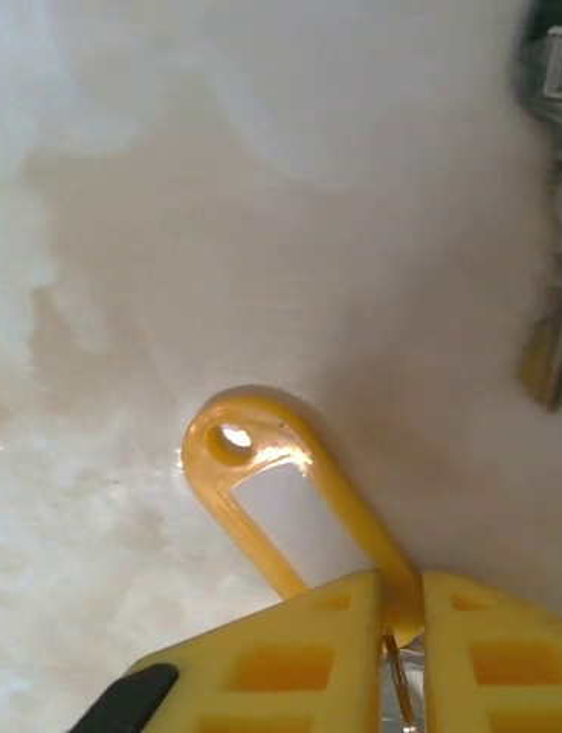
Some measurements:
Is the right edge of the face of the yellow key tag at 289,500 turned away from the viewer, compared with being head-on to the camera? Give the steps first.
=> Normal (right, down, forward): (-0.36, 0.39, -0.85)
Result: Nope
